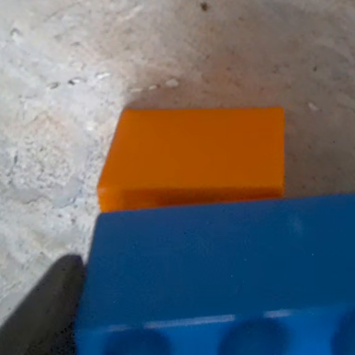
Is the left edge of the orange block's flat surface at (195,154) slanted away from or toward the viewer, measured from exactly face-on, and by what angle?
Away by 5°

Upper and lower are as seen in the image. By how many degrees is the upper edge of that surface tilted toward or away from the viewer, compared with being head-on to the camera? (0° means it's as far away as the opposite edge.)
Away by 52°

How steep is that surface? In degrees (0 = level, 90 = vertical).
86°

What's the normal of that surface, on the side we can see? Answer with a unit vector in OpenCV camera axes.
(-0.07, -0.77, -0.64)

